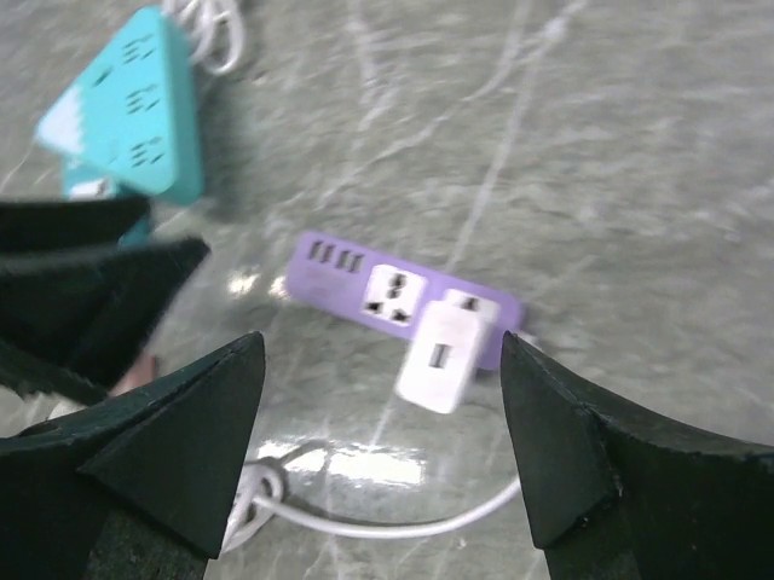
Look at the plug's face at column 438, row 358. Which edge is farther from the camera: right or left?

Left.

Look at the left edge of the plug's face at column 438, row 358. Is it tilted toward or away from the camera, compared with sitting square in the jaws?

Away.

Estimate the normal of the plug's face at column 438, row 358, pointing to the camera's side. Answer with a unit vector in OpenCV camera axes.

(-0.27, -0.15, -0.95)

